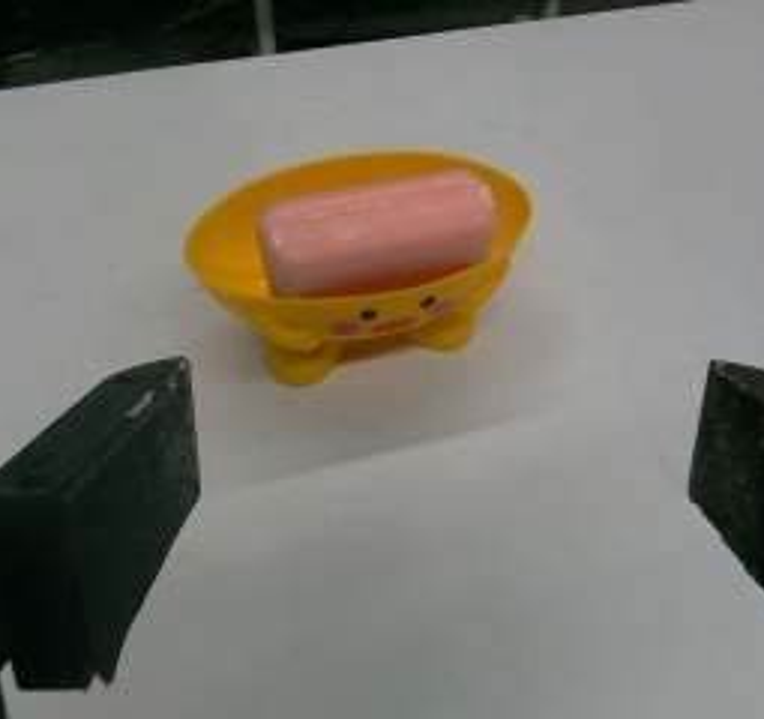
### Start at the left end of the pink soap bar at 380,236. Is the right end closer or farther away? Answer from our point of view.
Farther away

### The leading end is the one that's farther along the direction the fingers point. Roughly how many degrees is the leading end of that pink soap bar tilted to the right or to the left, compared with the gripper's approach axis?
75 degrees to the right

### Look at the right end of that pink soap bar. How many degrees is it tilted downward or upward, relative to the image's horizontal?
12 degrees upward

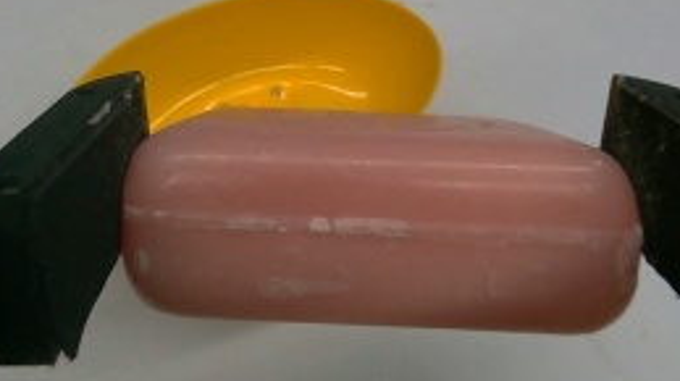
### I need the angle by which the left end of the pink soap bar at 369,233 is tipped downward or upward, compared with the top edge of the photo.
5 degrees upward

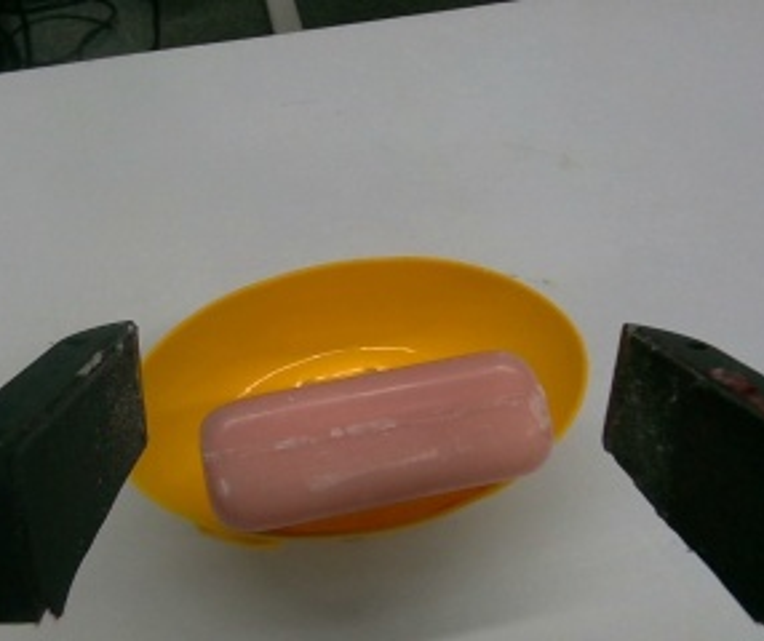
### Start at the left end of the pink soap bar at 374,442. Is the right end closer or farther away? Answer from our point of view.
Farther away

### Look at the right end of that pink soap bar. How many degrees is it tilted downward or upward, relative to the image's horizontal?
12 degrees upward

